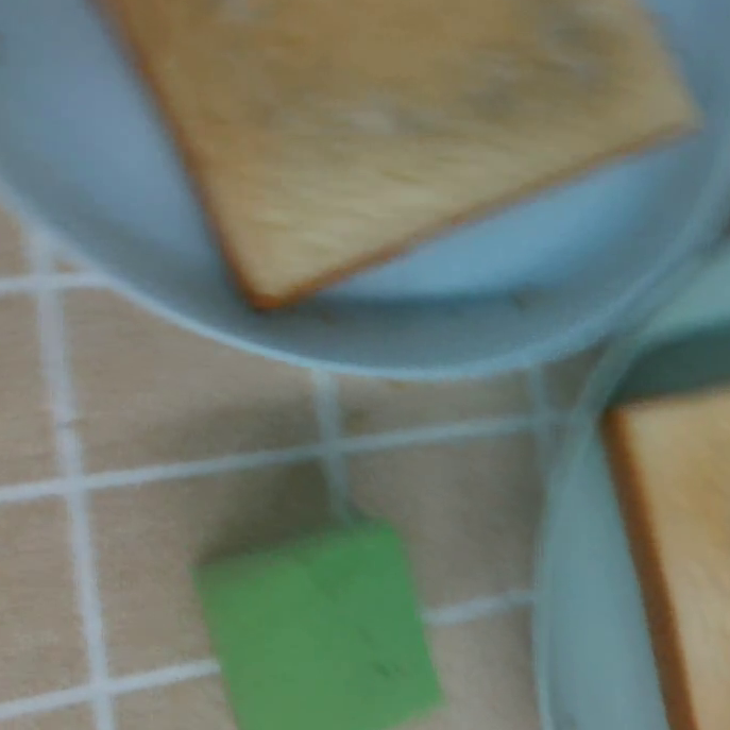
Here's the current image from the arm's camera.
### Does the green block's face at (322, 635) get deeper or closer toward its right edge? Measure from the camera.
Deeper

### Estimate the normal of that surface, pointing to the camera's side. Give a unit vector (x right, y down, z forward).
[0.19, -0.09, -0.98]

